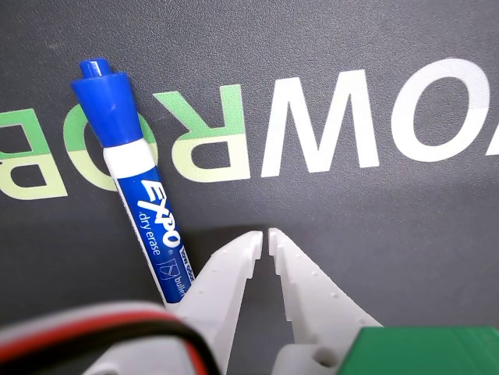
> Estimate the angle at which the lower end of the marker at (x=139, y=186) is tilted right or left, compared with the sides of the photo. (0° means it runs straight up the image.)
right by 21 degrees
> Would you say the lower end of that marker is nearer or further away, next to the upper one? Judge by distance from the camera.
further away
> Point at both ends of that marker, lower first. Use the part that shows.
(x=182, y=299) and (x=90, y=59)
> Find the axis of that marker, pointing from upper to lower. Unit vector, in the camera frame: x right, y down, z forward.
[0.20, 0.91, 0.37]
